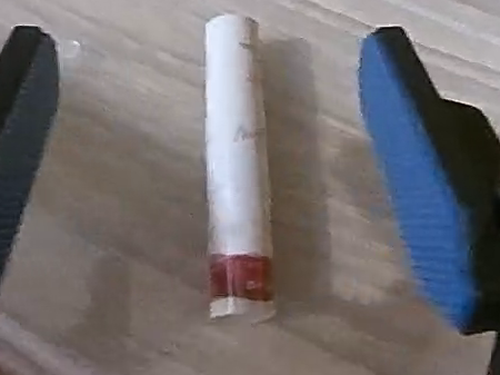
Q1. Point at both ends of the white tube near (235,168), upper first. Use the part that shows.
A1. (227,14) and (242,321)

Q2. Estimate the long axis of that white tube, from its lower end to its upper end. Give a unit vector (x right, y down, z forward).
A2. x=-0.06, y=-0.95, z=0.29

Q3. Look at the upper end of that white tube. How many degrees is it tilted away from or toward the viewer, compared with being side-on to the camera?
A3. Away by 20°.

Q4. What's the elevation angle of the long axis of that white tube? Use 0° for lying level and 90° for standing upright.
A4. 1°.

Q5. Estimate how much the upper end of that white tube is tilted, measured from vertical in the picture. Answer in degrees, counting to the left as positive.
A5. 3

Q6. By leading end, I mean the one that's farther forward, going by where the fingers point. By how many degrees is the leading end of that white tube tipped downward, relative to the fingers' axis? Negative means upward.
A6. -32

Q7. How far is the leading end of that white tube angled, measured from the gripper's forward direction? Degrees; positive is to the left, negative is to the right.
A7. 2

